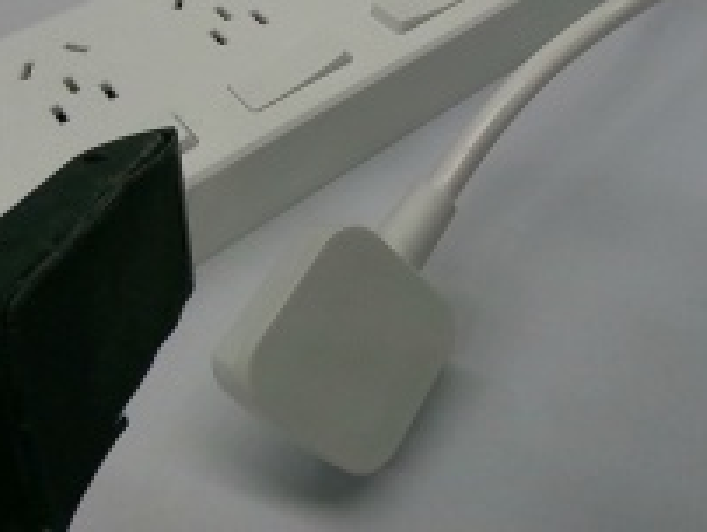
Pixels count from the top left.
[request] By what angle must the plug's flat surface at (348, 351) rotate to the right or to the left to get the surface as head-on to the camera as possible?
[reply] Turn it 30° to the left
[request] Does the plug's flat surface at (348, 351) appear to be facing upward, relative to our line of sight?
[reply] No
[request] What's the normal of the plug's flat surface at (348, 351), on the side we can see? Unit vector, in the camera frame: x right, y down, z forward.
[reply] (0.48, 0.13, -0.87)
